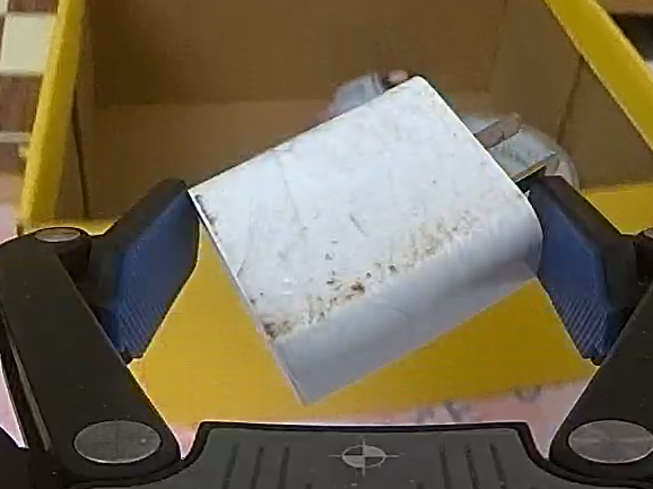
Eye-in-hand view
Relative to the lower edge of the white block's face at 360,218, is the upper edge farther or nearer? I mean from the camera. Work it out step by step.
Normal (right, down, forward): x=-0.14, y=-0.48, z=-0.87
Result: Farther
